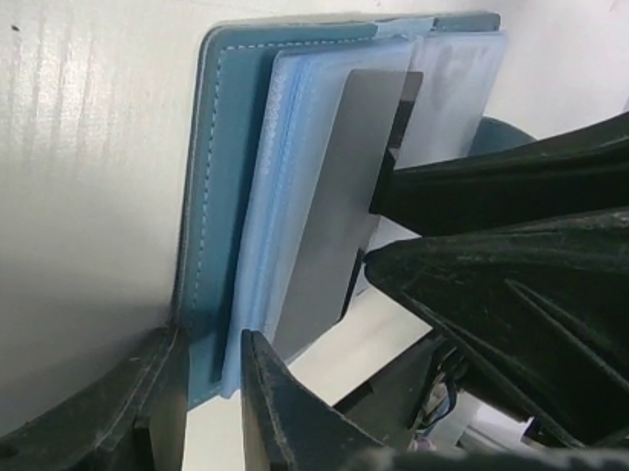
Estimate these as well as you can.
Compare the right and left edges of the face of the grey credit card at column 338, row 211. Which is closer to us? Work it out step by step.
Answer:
Normal (right, down, forward): [0.82, 0.41, -0.41]
Result: Left.
